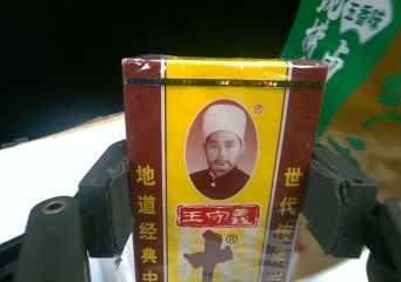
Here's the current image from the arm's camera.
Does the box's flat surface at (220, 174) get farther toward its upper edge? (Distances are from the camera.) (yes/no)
no

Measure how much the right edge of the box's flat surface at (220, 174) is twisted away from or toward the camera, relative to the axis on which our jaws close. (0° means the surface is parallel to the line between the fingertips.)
0 degrees

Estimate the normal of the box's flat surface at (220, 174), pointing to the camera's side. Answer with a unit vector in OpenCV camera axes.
x=0.05, y=0.28, z=-0.96

